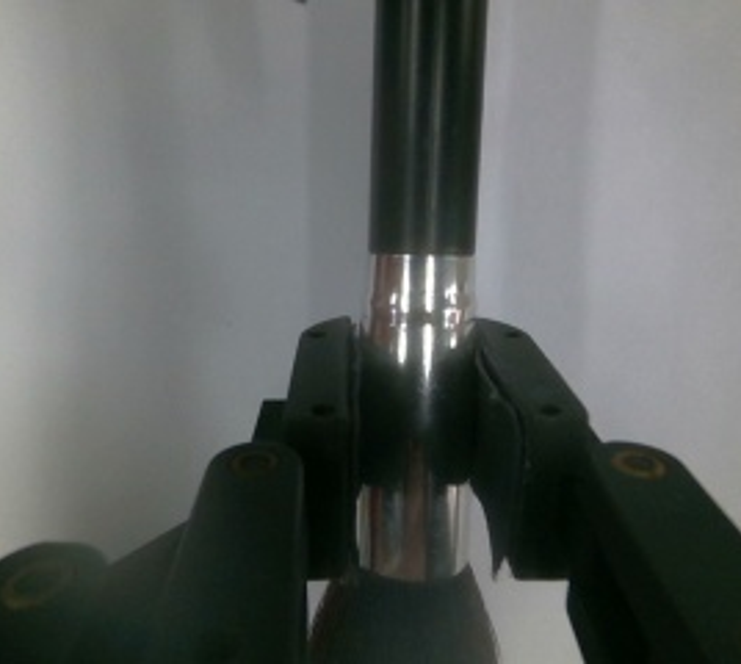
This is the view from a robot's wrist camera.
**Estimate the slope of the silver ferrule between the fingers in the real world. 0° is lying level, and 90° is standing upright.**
6°

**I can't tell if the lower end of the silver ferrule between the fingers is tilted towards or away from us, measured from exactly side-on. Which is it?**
away

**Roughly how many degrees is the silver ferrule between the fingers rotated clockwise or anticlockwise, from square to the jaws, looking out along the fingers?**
1° clockwise

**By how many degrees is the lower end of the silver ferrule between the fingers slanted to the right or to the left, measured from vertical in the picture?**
3° left

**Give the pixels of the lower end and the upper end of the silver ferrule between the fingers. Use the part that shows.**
(406, 580) and (423, 254)

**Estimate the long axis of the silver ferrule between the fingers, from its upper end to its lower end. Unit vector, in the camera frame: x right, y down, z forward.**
[-0.04, 0.99, 0.16]

